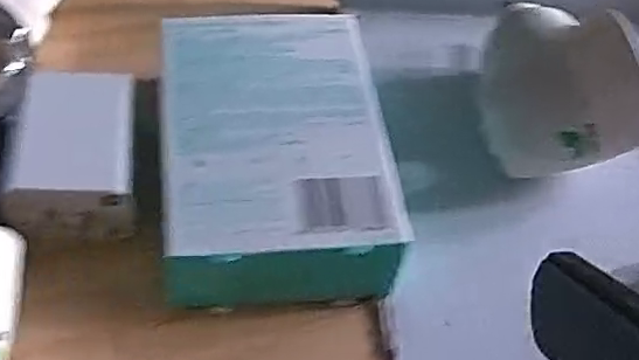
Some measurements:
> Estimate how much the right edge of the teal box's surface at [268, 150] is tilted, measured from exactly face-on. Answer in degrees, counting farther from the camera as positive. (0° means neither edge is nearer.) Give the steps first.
Normal (right, down, forward): (0.11, -0.60, -0.79)
Result: 5
